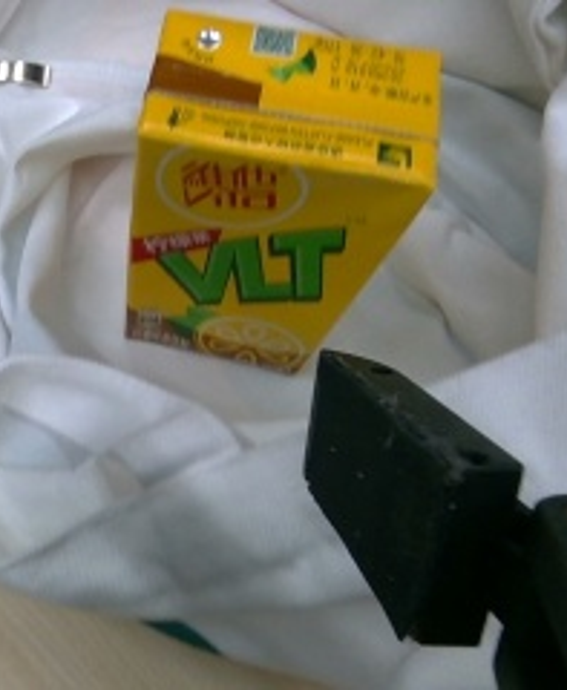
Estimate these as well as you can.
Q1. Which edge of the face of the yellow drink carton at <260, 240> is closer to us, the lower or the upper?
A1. Upper

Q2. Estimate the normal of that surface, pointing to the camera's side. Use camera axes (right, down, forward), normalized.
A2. (-0.12, 0.87, -0.47)

